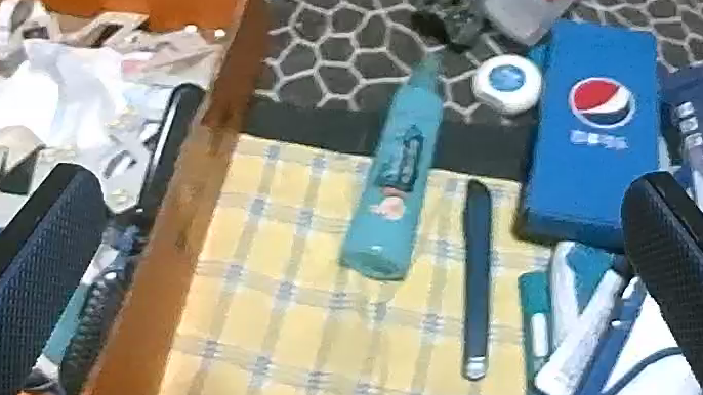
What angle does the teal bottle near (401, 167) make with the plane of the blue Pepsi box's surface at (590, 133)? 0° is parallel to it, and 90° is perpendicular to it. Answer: 6 degrees
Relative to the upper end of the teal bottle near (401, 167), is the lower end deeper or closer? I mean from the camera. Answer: closer
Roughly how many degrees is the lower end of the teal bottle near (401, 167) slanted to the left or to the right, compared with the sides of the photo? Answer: 15 degrees left
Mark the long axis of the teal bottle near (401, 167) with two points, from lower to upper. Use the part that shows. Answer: (370, 278) and (429, 55)
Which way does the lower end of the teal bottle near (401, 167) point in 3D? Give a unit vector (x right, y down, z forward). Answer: [-0.25, 0.78, -0.58]
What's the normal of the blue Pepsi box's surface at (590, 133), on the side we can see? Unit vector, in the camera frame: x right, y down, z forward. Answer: [-0.05, -0.51, -0.86]
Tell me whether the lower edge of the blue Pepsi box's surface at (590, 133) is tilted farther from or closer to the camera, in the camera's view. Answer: closer
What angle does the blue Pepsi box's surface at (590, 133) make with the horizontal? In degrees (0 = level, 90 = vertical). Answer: 5 degrees
